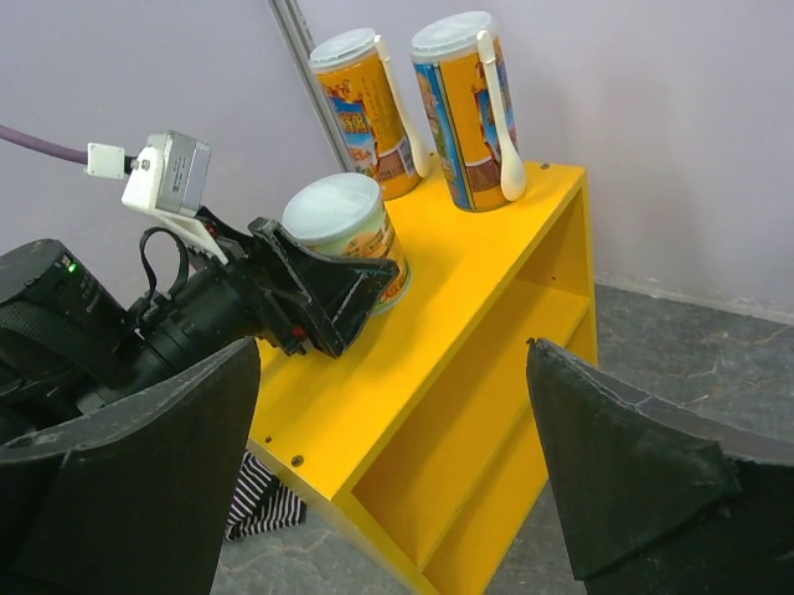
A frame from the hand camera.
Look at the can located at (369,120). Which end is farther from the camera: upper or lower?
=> the lower end
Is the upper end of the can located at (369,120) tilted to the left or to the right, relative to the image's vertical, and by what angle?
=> to the left by 21 degrees
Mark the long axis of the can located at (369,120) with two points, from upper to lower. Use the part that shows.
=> (336,36) and (398,196)
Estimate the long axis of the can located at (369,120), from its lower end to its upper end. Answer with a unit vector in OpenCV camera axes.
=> [-0.32, -0.69, -0.65]
